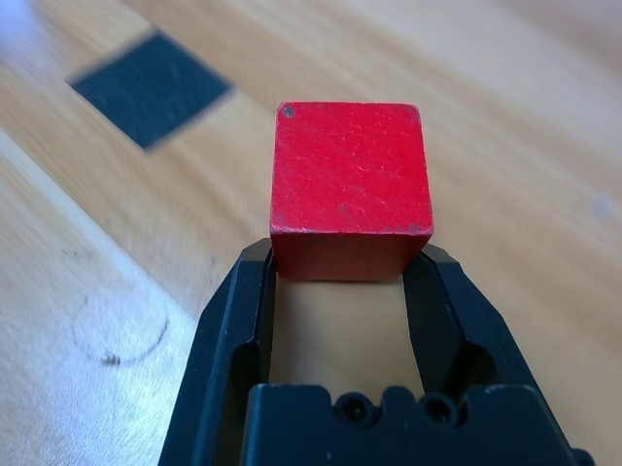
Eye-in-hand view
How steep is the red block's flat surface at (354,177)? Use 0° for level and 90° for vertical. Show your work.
Normal (right, down, forward): x=0.02, y=-0.37, z=-0.93
Up: x=0.05, y=-0.45, z=-0.89
Result: 5 degrees.

